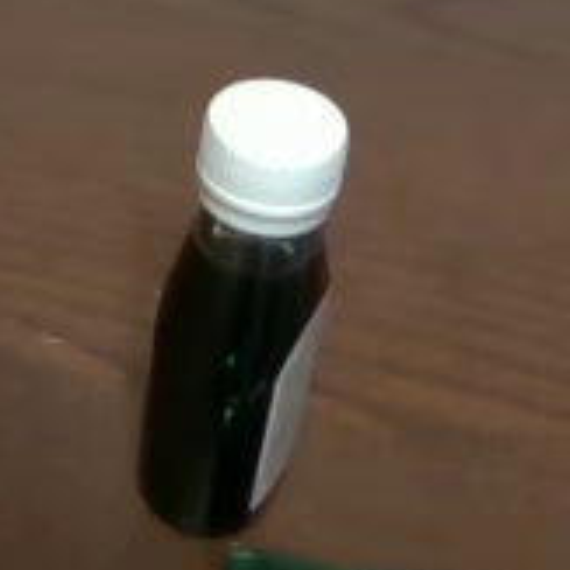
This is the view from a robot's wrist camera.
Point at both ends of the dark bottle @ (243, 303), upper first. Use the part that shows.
(294, 84) and (188, 533)
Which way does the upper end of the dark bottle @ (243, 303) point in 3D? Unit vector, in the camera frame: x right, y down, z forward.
x=0.21, y=-0.80, z=-0.56
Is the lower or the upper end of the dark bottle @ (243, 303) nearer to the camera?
the upper end
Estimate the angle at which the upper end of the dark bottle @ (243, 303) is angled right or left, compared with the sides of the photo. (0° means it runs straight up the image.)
13 degrees right
